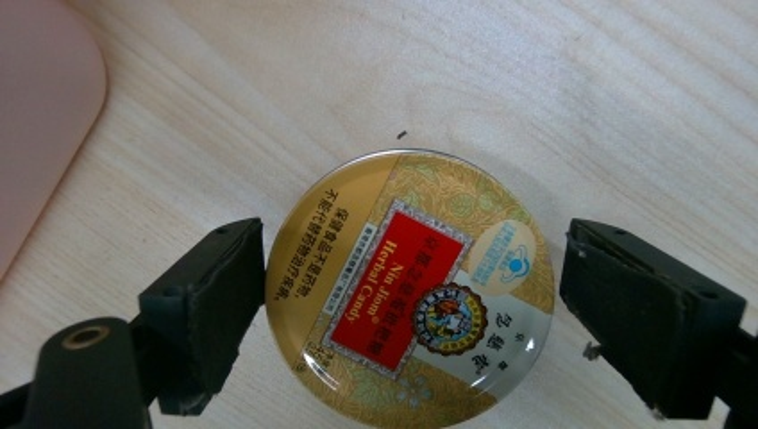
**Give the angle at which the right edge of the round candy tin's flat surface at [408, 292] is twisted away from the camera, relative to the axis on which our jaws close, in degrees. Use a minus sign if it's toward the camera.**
-3

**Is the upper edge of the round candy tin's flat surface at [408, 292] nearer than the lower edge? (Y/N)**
Y

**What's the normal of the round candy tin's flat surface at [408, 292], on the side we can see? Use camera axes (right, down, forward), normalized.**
[-0.05, 0.12, -0.99]

